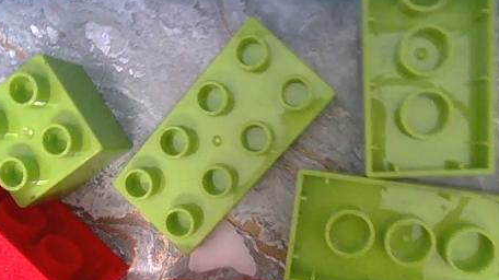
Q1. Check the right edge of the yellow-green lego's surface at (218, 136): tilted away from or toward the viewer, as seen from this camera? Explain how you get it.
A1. Normal (right, down, forward): (-0.18, 0.02, -0.98)
Result: toward the viewer

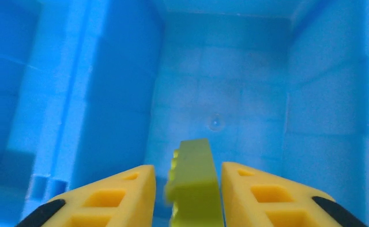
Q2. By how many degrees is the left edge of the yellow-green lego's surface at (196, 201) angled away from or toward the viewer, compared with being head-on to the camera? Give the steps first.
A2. Normal (right, down, forward): (-0.10, 0.13, -0.99)
Result: away from the viewer by 4 deg

